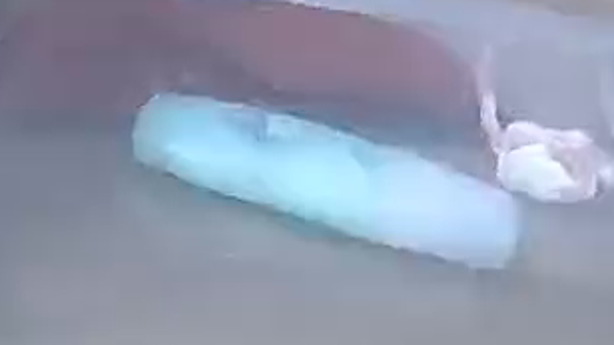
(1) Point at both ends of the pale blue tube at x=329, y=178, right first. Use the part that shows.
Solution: x=517, y=246 and x=137, y=118
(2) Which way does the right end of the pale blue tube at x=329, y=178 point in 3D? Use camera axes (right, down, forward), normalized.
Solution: [0.80, 0.26, 0.53]
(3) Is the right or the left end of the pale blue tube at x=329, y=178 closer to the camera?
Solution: left
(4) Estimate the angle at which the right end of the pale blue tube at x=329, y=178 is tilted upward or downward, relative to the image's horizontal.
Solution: 19° down
